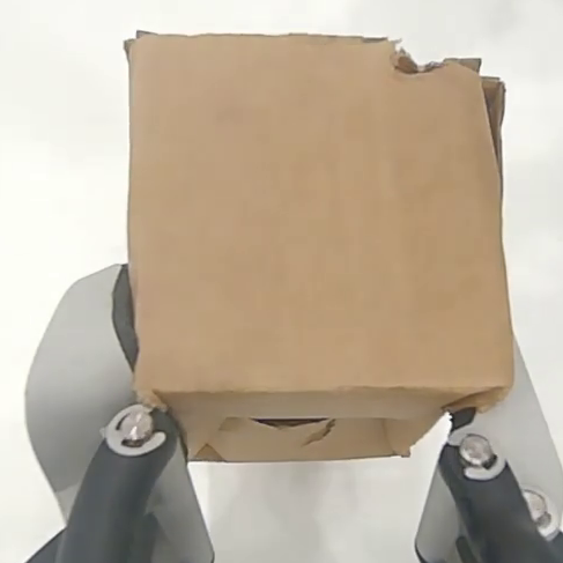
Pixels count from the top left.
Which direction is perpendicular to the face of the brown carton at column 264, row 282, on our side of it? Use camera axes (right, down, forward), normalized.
[0.02, -0.32, -0.95]

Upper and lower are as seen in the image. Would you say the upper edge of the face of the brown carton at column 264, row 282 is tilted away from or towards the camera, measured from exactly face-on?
away

